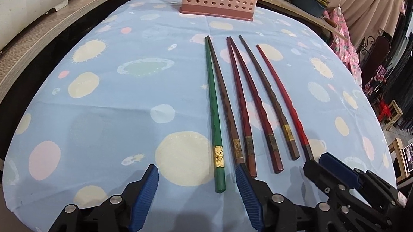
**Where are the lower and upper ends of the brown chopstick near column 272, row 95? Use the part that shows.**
column 296, row 159 and column 239, row 35

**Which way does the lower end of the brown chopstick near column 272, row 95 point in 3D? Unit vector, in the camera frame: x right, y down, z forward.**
(0.12, 0.81, -0.58)

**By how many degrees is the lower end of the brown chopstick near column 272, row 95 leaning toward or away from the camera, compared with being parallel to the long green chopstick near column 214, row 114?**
away by 3°

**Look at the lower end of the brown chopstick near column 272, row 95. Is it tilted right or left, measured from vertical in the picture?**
right

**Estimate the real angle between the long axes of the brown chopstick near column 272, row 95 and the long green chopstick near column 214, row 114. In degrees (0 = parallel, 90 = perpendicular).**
4°

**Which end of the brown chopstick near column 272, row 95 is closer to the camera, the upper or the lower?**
lower

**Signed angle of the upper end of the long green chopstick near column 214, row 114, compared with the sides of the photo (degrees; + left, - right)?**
5

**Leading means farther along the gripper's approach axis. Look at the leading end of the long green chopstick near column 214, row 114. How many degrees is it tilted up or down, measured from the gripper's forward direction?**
up by 40°

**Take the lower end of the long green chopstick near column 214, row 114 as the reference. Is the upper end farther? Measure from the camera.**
yes

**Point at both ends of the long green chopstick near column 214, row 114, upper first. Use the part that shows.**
column 205, row 36 and column 220, row 193

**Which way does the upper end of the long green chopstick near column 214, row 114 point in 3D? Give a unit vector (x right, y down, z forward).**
(-0.05, -0.80, 0.60)

